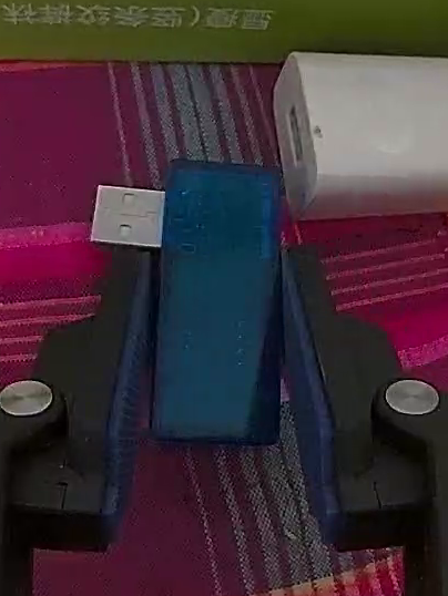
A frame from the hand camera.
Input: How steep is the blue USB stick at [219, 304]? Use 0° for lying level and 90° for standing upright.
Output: 6 degrees.
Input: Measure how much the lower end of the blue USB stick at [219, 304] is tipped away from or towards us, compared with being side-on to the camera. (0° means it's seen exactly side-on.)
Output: Towards by 9 degrees.
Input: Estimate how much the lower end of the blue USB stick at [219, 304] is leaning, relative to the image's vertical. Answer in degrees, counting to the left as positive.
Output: -1
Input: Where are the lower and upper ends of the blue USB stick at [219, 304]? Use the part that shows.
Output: [222, 445] and [216, 163]
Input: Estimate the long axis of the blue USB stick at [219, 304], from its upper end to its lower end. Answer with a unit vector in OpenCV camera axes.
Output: (0.02, 0.99, -0.16)
